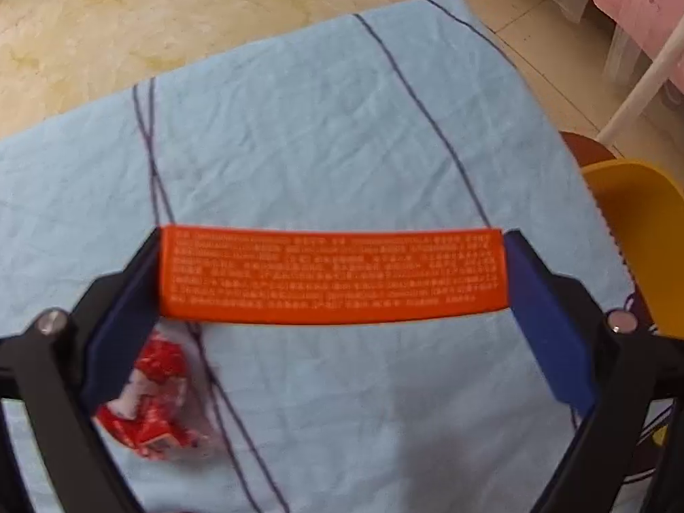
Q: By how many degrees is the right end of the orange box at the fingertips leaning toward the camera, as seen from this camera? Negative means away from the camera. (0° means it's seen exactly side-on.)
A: -8
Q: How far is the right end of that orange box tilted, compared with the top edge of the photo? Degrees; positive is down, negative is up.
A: -1
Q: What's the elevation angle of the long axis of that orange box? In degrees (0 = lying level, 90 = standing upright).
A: 8°
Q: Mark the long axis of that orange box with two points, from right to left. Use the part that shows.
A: (506, 267) and (160, 273)
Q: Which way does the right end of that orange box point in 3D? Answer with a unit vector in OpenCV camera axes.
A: (0.99, -0.01, 0.13)
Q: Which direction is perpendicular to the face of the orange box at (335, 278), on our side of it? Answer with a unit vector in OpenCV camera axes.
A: (0.13, -0.19, -0.97)
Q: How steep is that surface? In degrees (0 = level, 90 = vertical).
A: 9°
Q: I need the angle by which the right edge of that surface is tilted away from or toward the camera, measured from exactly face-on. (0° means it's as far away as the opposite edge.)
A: 7° away
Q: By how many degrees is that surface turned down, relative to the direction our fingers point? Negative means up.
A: -44
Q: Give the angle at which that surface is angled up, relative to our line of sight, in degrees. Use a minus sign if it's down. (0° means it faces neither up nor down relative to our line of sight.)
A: 8
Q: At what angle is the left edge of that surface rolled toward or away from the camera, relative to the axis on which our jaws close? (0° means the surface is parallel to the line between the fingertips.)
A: 6° toward
